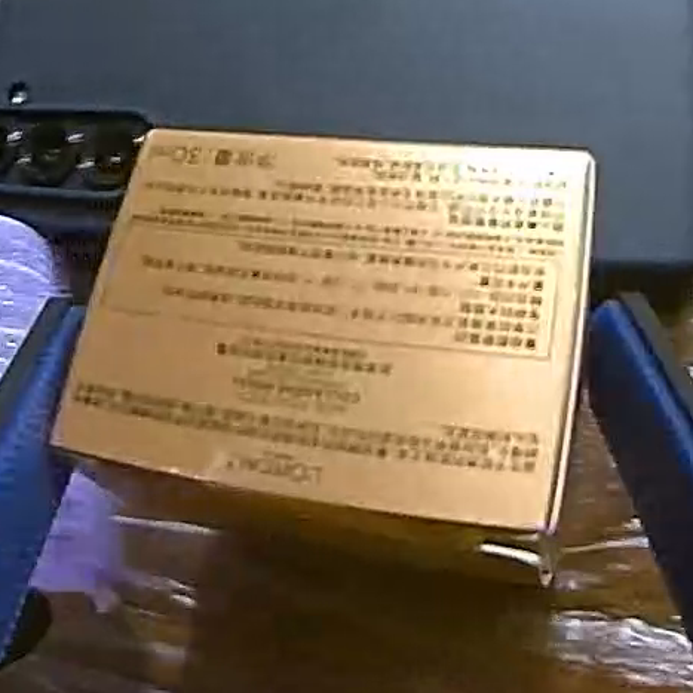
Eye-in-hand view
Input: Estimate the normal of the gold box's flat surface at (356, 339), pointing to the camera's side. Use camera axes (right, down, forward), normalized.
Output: (-0.23, -0.31, -0.92)
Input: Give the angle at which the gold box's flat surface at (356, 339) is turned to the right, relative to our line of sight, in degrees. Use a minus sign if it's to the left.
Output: -14
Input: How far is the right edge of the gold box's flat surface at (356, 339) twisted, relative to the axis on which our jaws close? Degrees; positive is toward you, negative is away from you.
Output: 13
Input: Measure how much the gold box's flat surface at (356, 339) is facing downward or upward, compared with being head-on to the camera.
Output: 19 degrees upward
